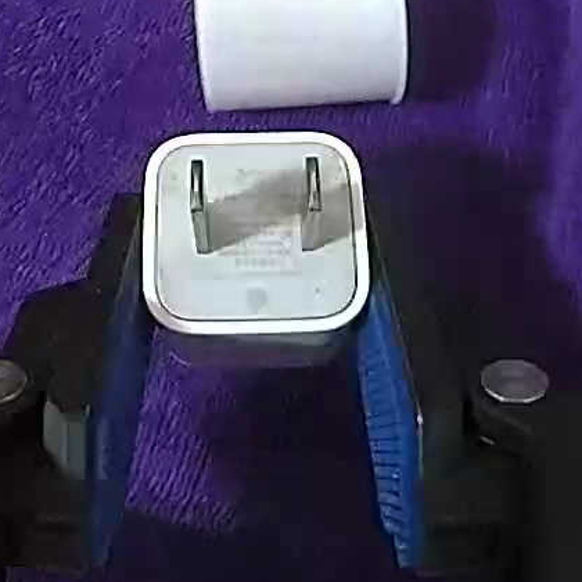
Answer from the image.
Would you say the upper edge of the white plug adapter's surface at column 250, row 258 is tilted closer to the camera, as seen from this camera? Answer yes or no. no
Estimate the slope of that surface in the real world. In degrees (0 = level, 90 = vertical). 6 degrees
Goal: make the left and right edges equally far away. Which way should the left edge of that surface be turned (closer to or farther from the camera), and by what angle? turn it closer to the camera by 3 degrees
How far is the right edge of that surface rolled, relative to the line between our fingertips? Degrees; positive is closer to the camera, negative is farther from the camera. 3
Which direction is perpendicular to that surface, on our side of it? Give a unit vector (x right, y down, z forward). [-0.01, -0.26, -0.97]
